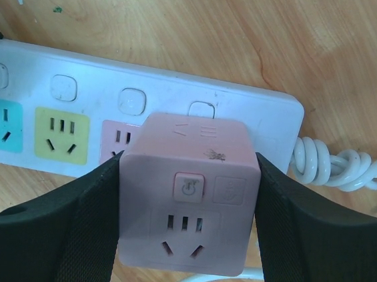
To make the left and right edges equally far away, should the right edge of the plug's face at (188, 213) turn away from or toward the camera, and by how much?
turn it away from the camera by 4 deg
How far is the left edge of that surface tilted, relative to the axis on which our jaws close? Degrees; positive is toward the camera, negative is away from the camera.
-1
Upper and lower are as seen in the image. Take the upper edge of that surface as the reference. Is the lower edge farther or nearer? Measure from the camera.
farther
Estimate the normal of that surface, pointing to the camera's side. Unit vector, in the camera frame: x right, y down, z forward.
x=-0.06, y=0.28, z=-0.96
